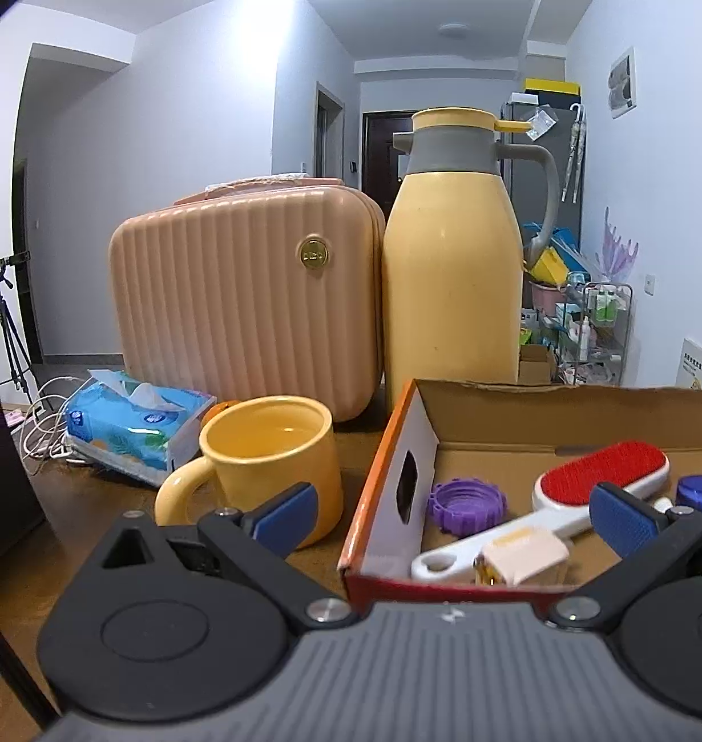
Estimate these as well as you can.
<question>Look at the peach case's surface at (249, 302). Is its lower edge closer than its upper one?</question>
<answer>no</answer>
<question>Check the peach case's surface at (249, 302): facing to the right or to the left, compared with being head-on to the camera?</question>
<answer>to the left</answer>
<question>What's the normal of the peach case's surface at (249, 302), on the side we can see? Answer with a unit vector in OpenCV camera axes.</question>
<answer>[-0.19, 0.35, -0.92]</answer>
